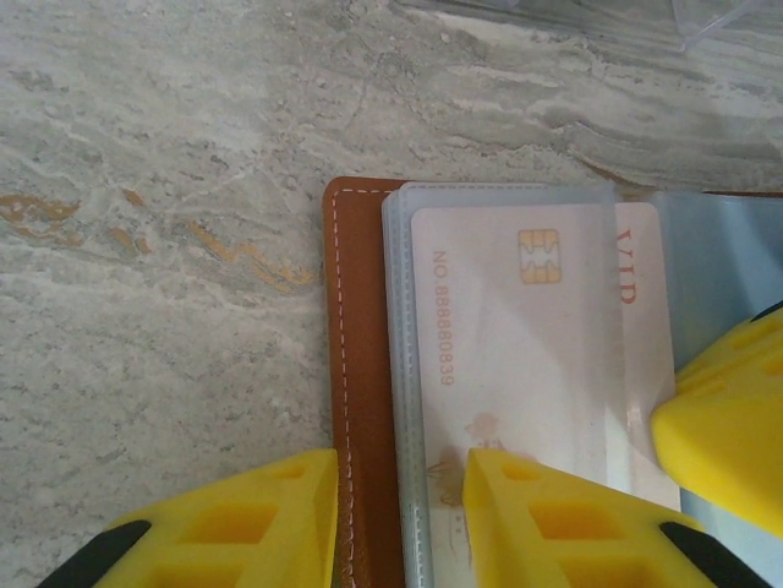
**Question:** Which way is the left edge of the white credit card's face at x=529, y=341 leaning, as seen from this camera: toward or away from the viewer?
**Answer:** Toward the viewer

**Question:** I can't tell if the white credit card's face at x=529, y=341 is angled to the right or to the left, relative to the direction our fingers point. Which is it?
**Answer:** To the right

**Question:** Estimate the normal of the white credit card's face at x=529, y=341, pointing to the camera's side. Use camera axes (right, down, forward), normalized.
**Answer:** x=0.16, y=-0.15, z=-0.98

